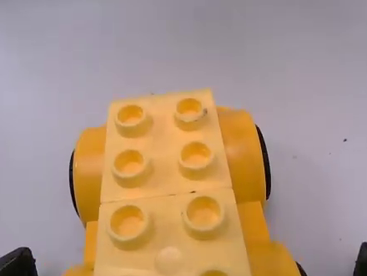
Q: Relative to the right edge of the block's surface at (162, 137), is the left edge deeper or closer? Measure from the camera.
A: deeper
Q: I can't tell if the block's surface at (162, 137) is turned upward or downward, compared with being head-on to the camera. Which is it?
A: up
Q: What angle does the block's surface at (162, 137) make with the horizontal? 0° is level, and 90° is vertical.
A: 1°
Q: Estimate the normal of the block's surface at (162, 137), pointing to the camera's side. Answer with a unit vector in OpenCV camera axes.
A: (-0.11, -0.65, -0.75)
